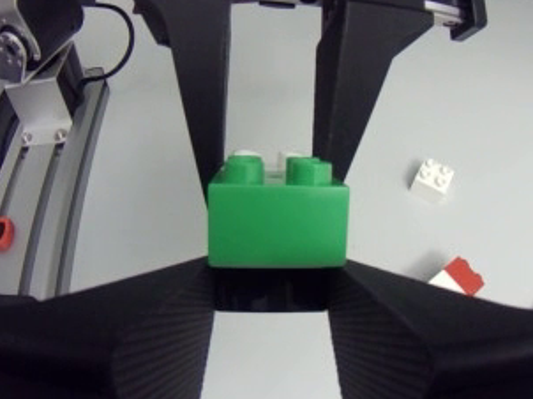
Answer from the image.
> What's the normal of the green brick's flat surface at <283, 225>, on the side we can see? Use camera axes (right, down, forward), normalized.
x=0.05, y=0.09, z=-0.99
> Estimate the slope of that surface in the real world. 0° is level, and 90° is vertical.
41°
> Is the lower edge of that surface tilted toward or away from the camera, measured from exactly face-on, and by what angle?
9° away
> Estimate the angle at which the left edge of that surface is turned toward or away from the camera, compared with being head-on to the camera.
5° toward
